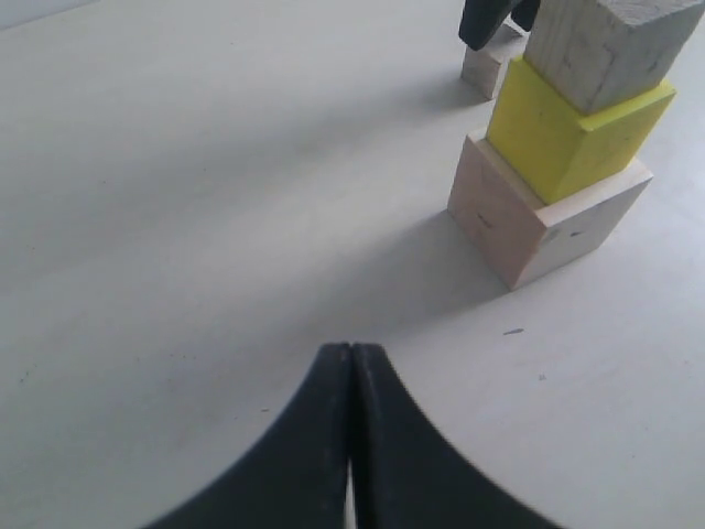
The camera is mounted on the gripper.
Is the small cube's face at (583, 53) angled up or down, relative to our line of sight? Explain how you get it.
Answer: Normal (right, down, forward): (-0.86, 0.42, -0.28)
Result: Down.
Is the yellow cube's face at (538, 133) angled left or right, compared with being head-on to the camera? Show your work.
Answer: Normal (right, down, forward): (-0.87, 0.41, -0.27)
Result: Left.
